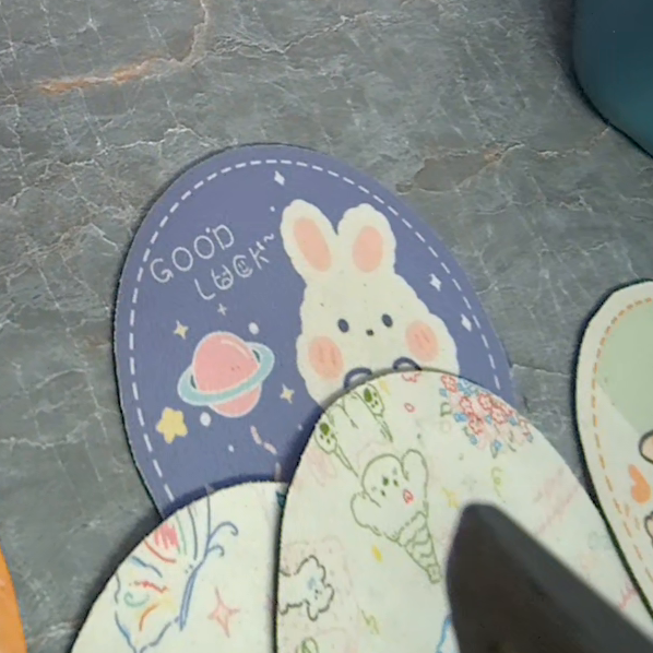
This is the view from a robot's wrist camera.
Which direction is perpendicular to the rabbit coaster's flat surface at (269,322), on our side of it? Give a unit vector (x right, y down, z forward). x=0.61, y=-0.24, z=-0.75
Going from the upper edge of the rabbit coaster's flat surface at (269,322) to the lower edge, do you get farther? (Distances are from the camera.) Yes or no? No
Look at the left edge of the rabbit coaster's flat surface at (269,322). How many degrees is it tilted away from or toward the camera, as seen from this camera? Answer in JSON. {"direction": "toward", "degrees": 35}
